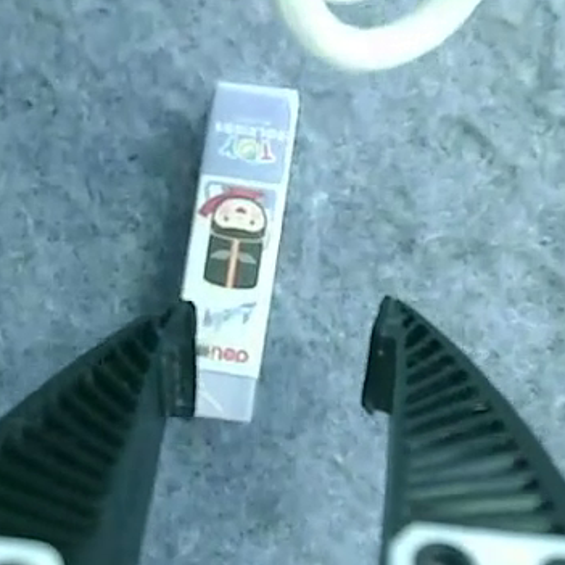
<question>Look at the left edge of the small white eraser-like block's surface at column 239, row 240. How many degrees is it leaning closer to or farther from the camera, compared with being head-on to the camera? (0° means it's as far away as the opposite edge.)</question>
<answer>0 degrees</answer>
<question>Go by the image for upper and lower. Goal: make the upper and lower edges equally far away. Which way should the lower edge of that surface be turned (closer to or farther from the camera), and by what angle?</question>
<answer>0 degrees</answer>
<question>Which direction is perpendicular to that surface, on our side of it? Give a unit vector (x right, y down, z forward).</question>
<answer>x=0.07, y=0.05, z=-1.00</answer>
